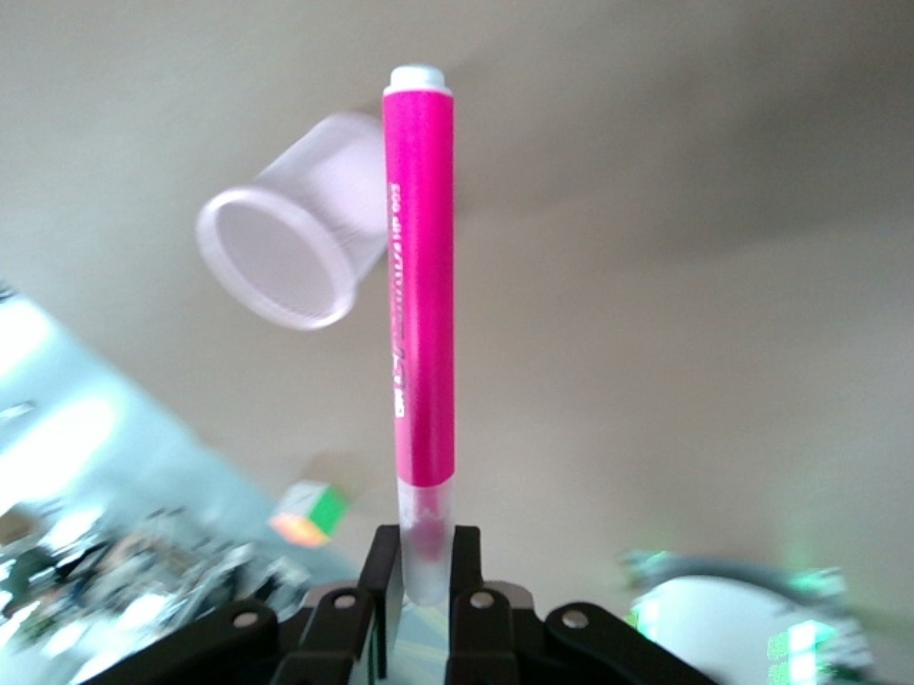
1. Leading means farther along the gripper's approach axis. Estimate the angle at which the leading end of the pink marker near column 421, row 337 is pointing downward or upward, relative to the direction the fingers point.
73° downward.
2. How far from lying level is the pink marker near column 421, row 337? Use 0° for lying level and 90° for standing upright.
24°.
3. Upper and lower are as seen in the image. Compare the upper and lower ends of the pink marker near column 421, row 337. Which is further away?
The lower end.
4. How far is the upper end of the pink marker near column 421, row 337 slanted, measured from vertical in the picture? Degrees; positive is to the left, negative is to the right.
2
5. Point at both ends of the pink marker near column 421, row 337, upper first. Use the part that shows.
column 414, row 66 and column 430, row 604
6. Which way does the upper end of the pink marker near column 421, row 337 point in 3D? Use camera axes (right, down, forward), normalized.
(0.00, -0.93, -0.37)
